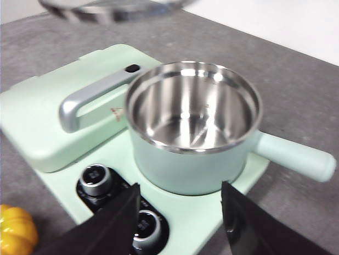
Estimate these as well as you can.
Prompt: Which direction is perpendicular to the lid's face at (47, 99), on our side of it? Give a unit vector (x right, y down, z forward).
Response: [-0.01, -0.70, -0.71]

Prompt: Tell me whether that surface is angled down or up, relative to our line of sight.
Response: Up.

